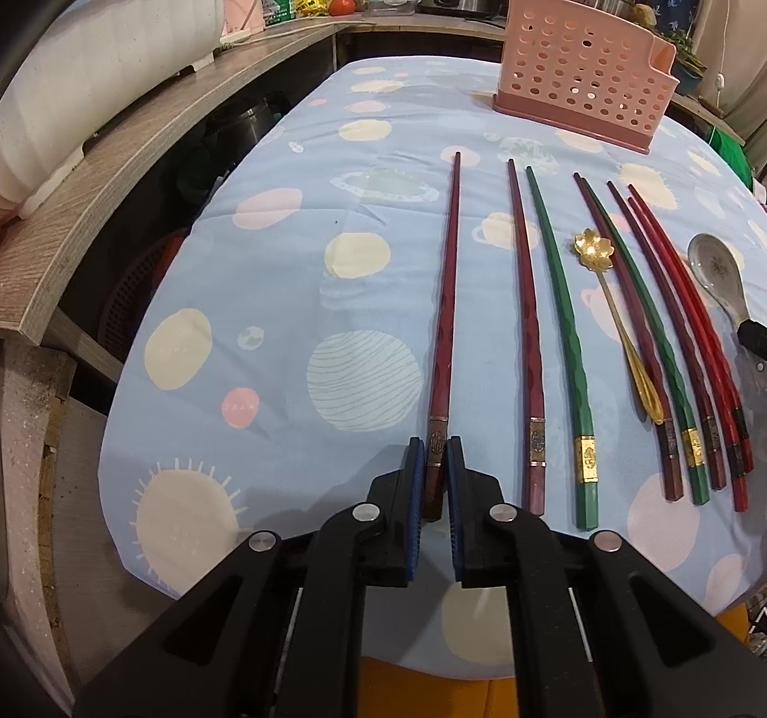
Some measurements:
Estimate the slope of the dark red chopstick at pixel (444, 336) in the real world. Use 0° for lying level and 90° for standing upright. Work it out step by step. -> Ends: upper (458, 152); lower (429, 521)
Axis, lower to upper (right, down, forward): (0.15, -0.89, 0.43)
Up: (-0.07, -0.44, -0.89)
Result: 0°
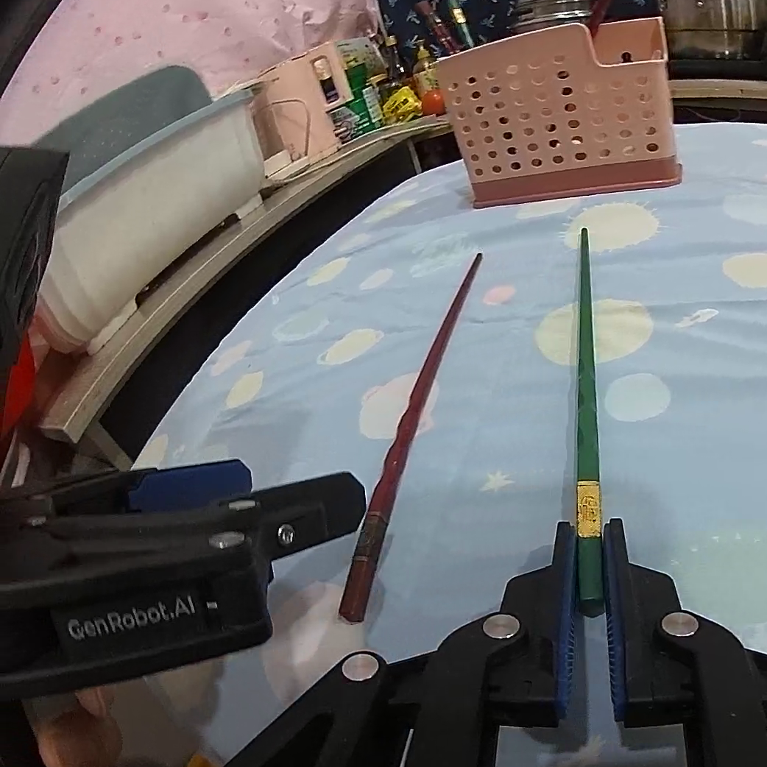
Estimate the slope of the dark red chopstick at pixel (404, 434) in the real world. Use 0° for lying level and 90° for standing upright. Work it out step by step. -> Ends: upper (481, 253); lower (349, 621)
Axis, lower to upper (right, down, forward): (0.32, -0.66, 0.68)
Up: (-0.46, -0.72, -0.52)
Result: 1°
